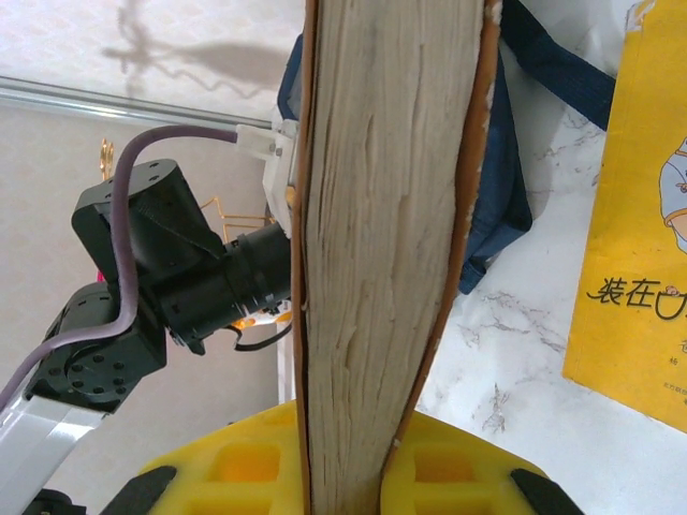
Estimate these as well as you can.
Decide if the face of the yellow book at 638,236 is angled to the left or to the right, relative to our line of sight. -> To the left
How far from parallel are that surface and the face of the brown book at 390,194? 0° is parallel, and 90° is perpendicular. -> 72 degrees
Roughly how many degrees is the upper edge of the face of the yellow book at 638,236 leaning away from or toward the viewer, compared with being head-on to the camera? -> 4 degrees away from the viewer
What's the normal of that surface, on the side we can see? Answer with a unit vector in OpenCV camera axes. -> x=-0.90, y=-0.03, z=-0.42
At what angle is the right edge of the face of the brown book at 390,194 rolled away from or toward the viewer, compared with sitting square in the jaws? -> 7 degrees away from the viewer
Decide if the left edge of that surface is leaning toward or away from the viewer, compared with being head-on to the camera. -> Toward the viewer
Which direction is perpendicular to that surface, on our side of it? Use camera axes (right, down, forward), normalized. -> x=0.10, y=0.20, z=-0.97
